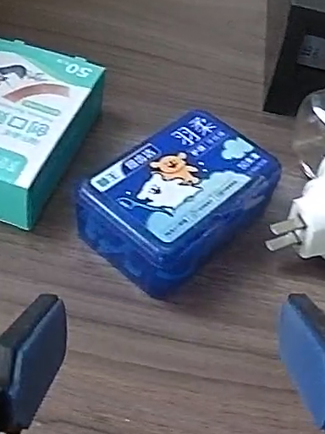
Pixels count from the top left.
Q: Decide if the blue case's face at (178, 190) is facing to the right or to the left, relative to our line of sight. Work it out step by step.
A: Normal (right, down, forward): (0.13, -0.64, -0.76)
Result: To the right.
